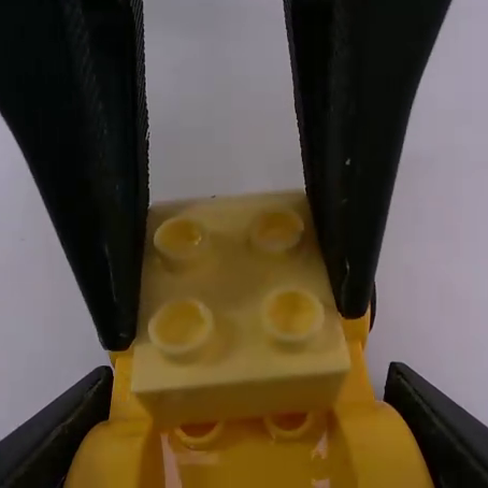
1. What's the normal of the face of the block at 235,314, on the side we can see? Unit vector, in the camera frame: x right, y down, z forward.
[-0.04, -0.41, -0.91]
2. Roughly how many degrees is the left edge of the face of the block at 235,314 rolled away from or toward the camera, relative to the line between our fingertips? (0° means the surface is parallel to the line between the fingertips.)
1 degree away
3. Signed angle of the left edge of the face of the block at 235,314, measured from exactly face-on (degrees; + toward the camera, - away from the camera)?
-3
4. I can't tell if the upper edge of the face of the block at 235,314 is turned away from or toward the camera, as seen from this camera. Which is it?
away
